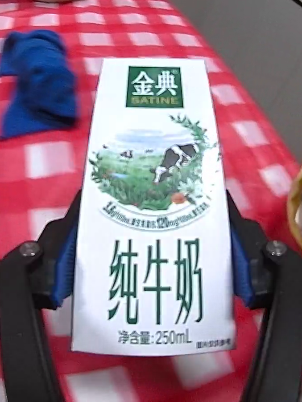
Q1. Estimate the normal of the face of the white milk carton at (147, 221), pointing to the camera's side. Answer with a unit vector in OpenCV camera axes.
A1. [0.03, -0.30, -0.95]

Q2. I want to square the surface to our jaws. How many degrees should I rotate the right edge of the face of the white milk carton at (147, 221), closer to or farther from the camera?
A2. turn it 1 deg closer to the camera

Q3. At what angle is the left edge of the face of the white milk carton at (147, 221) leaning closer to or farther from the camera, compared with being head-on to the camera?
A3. 1 deg closer

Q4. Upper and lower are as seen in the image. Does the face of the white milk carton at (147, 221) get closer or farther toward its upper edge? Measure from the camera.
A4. farther

